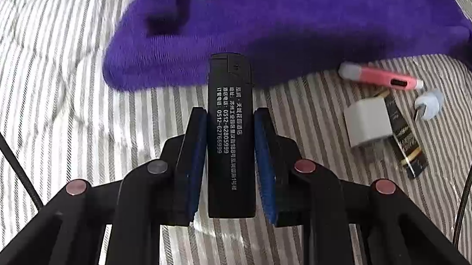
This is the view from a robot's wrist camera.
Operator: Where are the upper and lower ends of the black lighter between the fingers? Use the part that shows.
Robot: (227, 53) and (233, 218)
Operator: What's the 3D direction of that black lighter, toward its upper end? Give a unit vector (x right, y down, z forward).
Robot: [-0.04, -0.98, 0.19]
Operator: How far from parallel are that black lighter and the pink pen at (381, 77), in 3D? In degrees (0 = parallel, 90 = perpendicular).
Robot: 78°
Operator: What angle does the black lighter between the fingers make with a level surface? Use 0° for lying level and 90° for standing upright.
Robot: 3°
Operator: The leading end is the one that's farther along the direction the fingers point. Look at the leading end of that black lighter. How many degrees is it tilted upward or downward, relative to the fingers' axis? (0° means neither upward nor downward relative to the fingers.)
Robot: up by 45°
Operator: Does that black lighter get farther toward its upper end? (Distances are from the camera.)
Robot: yep
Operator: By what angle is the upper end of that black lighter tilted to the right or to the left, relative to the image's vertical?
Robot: left by 2°
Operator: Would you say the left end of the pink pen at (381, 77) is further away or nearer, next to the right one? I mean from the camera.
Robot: nearer
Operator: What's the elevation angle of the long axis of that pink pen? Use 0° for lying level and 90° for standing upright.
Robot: 2°
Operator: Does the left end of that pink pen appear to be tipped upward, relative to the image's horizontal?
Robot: yep
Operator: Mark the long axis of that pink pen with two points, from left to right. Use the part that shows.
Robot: (339, 69) and (424, 86)
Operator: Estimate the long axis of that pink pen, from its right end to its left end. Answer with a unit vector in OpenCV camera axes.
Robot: [-0.98, -0.18, -0.10]
